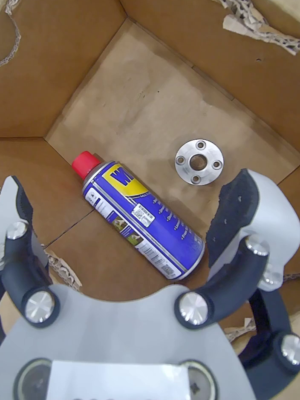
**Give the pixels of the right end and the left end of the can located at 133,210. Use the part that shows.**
194,268 and 77,156

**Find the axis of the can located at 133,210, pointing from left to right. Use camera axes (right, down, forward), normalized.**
x=0.73, y=0.68, z=0.03

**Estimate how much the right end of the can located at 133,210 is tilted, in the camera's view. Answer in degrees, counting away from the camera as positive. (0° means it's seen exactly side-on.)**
0

